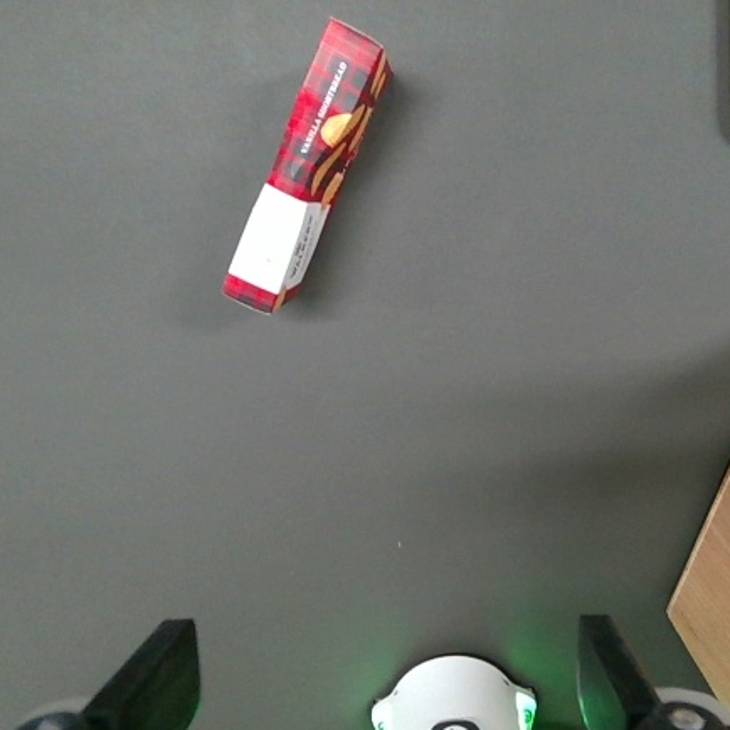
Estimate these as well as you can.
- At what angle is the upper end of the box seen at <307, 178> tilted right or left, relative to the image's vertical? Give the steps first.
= Ends: upper <363, 34>; lower <256, 309>
Result: Right by 21°.
